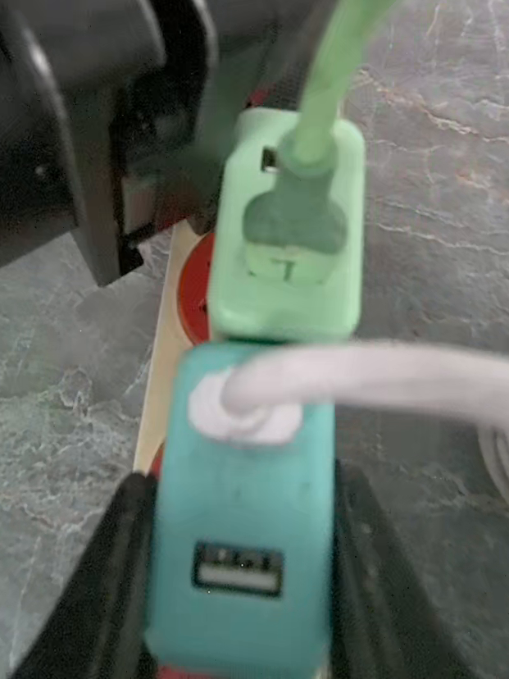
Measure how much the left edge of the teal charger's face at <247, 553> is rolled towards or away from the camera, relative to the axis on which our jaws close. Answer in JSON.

{"direction": "away", "degrees": 6}

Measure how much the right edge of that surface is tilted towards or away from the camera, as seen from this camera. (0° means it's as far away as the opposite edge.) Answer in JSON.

{"direction": "towards", "degrees": 5}

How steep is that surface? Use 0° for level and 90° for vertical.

8 deg

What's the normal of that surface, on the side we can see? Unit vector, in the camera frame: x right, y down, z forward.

[-0.08, -0.10, -0.99]

